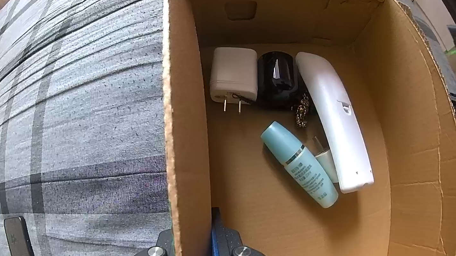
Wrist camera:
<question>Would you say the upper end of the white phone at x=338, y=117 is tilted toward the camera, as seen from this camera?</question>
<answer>no</answer>
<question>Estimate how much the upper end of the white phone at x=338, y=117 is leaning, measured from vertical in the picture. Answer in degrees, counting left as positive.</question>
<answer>22</answer>
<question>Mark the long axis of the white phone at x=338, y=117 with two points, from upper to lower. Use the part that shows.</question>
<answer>x=304, y=49 and x=359, y=189</answer>
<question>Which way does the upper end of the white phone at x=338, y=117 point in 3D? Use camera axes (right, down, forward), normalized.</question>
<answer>x=-0.18, y=-0.89, z=0.42</answer>
